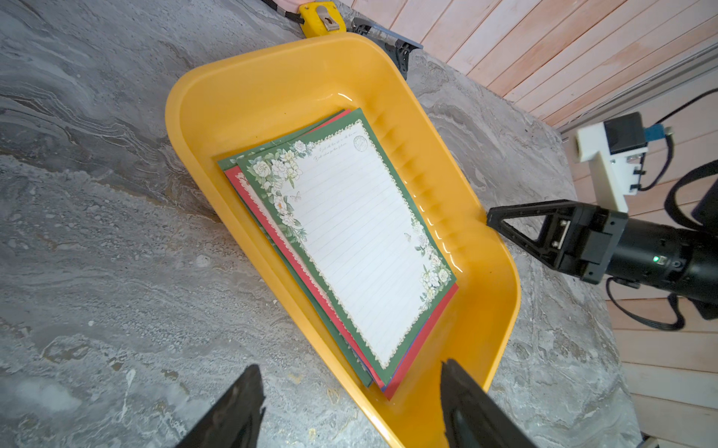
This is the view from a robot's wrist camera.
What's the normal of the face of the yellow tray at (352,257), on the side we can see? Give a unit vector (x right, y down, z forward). [0.50, -0.27, -0.83]
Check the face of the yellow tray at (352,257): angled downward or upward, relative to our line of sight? upward
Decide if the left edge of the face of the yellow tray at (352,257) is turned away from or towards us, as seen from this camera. towards us
